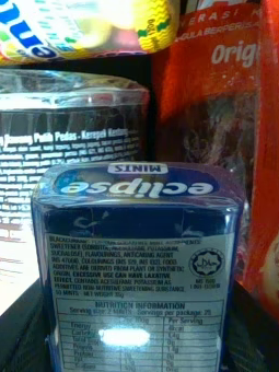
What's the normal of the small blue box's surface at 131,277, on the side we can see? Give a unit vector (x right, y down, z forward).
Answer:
(0.00, 0.34, -0.94)
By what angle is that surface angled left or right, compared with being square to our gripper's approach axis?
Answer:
1 degree left
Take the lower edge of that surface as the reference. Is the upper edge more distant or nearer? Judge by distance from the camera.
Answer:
nearer
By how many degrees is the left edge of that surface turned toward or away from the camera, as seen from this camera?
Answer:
2 degrees away from the camera
